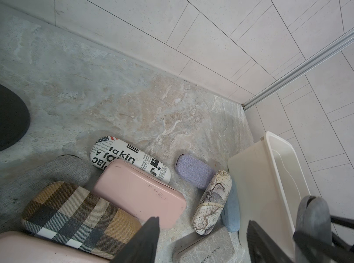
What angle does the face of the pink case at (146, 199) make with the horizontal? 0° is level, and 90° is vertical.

33°

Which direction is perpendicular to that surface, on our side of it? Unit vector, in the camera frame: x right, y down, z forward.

[0.28, 0.06, -0.96]

